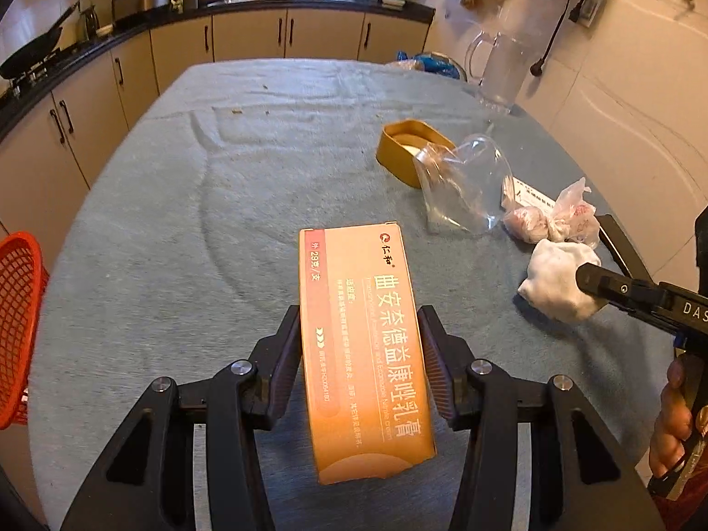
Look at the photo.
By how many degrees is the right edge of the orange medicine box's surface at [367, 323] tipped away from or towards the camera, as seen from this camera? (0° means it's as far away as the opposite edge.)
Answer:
7 deg away
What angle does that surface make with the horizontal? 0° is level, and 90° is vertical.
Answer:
8 deg
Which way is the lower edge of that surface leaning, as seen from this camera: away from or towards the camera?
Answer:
Towards
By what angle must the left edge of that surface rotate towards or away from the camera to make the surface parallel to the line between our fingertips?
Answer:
Turn it 5 deg away from the camera
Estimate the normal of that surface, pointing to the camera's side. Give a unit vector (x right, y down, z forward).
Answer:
[0.08, -0.44, -0.90]
